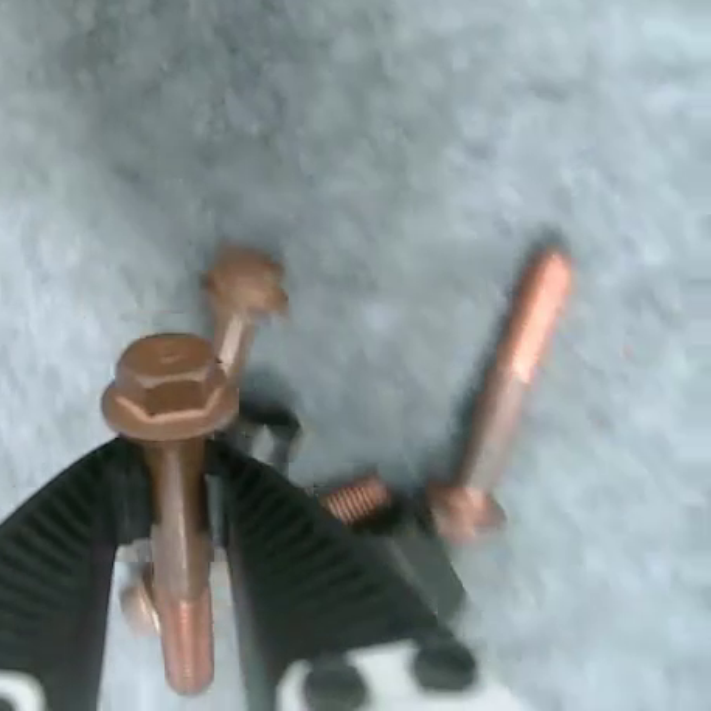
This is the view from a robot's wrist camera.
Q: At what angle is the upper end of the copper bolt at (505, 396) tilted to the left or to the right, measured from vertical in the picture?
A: To the right by 19 degrees
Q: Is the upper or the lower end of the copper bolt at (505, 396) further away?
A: The lower end
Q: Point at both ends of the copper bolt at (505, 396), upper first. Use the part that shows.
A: (557, 248) and (455, 541)
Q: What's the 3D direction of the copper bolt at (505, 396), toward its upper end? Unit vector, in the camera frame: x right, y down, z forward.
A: (0.26, -0.94, -0.24)
